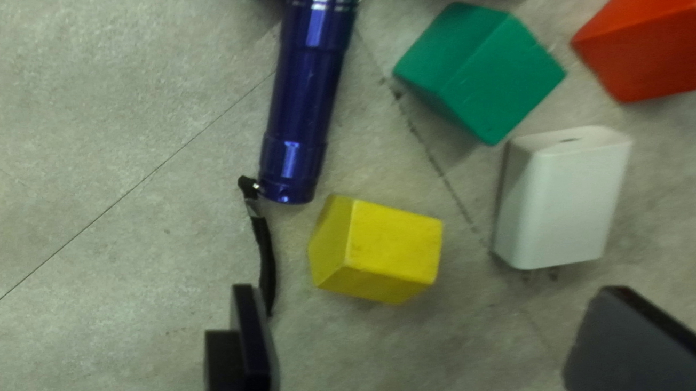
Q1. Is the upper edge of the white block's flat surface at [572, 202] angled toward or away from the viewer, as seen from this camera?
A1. Toward the viewer

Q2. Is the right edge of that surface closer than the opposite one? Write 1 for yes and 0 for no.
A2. 0

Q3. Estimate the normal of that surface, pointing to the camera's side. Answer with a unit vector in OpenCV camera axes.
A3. x=0.30, y=0.37, z=-0.88

